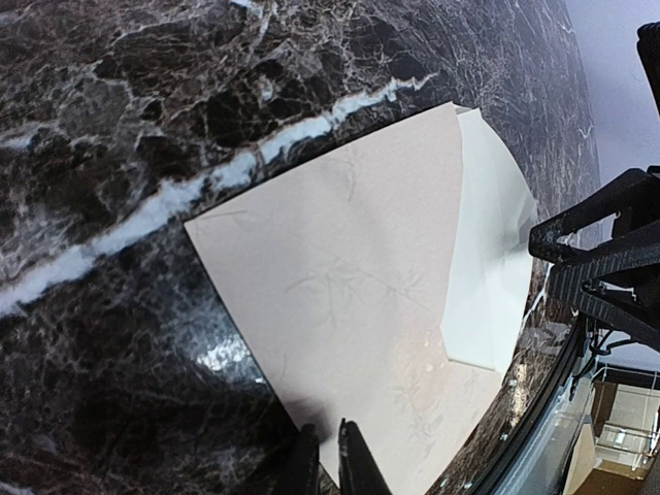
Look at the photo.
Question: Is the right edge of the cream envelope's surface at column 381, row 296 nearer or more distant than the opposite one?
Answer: more distant

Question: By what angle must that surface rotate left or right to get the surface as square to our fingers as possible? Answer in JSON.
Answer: {"turn": "left", "degrees": 40}

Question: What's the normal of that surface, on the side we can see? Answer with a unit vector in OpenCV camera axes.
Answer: x=0.63, y=0.04, z=-0.77

